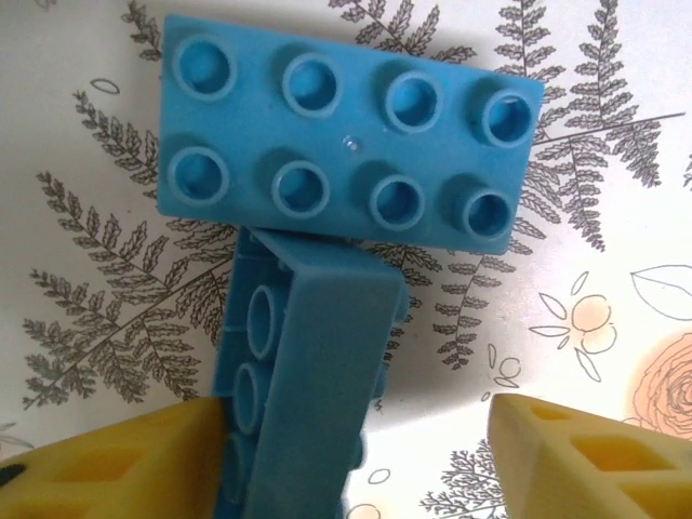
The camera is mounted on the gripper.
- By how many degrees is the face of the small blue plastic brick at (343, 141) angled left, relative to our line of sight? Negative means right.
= -7
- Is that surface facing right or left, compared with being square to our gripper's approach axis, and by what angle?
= right by 8°
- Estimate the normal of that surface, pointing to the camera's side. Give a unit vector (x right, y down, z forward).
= x=0.13, y=0.24, z=-0.96
